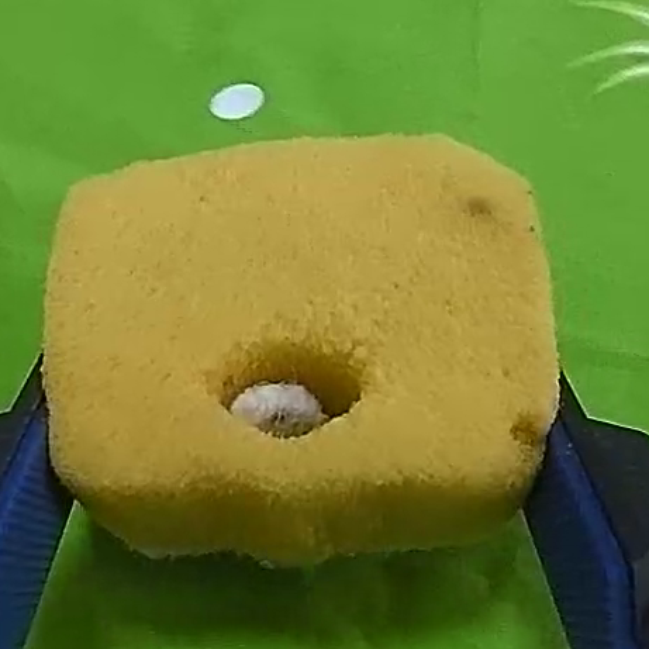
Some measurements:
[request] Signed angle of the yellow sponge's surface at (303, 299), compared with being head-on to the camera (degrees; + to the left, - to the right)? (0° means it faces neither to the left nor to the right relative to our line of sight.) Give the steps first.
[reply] Normal (right, down, forward): [-0.05, -0.50, -0.87]
Result: 5
